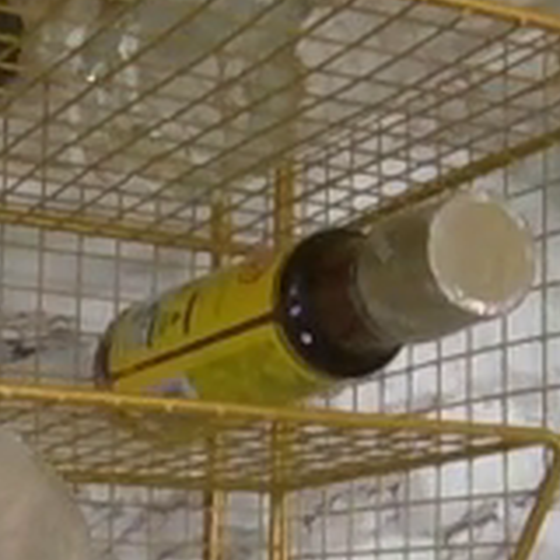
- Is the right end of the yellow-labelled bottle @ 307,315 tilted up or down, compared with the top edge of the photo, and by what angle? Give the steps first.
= Ends: right 534,248; left 100,378
Result: 17° up
